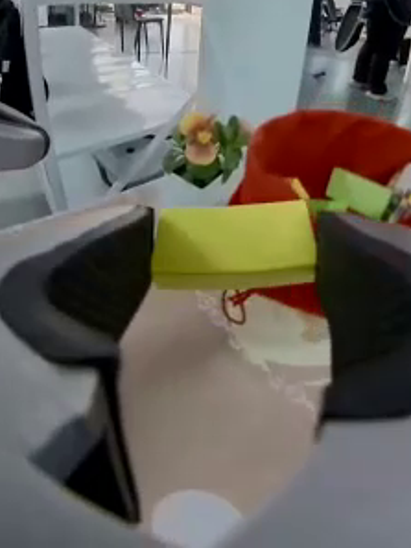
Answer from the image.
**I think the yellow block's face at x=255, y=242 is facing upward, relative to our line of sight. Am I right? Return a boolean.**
True

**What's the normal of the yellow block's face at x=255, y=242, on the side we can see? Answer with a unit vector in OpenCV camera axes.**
x=-0.16, y=-0.24, z=-0.96

